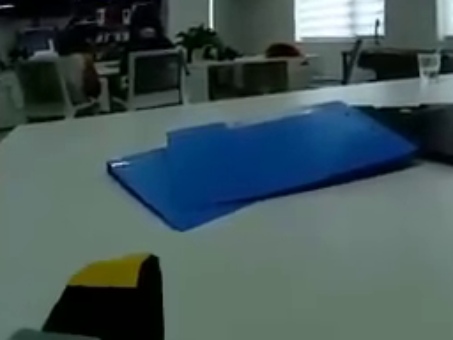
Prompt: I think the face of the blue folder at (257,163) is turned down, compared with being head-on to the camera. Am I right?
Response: Nope

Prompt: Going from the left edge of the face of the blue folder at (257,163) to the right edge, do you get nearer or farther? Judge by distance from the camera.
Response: Nearer

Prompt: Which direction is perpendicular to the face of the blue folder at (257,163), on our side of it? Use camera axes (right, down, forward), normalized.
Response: (-0.15, -0.87, -0.47)

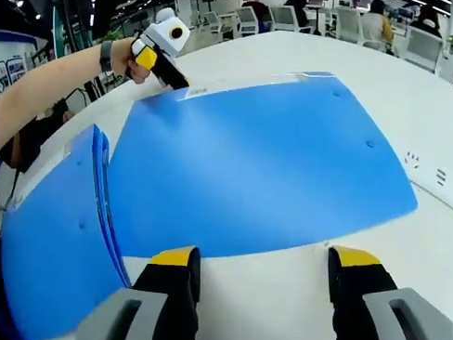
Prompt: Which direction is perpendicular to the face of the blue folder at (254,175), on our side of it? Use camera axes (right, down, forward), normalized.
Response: (-0.20, -0.65, -0.74)

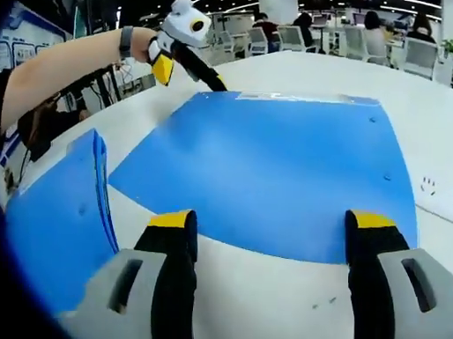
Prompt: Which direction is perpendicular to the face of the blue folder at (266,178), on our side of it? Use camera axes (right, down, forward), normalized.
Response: (-0.23, -0.69, -0.69)

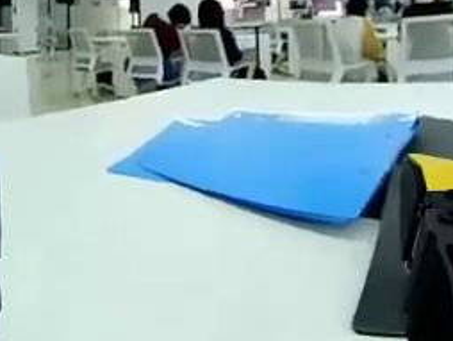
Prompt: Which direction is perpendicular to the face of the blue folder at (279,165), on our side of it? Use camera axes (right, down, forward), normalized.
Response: (-0.18, -0.87, -0.46)

